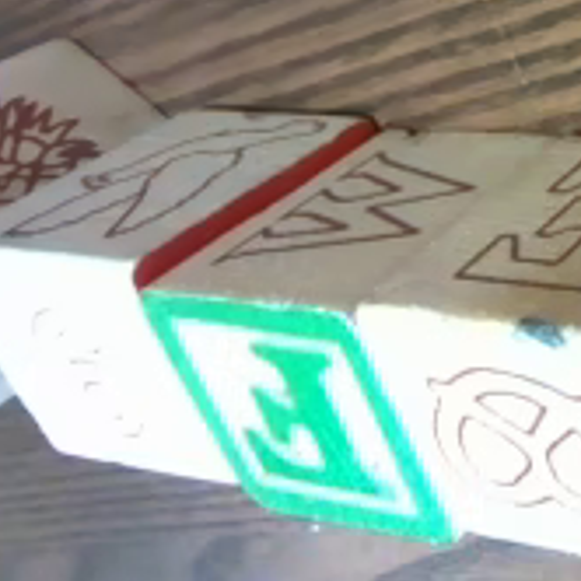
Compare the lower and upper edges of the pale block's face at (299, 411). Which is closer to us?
Upper
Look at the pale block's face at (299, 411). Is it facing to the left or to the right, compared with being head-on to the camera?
Left
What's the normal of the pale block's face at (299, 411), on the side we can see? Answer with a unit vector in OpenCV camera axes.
[-0.70, 0.56, -0.43]
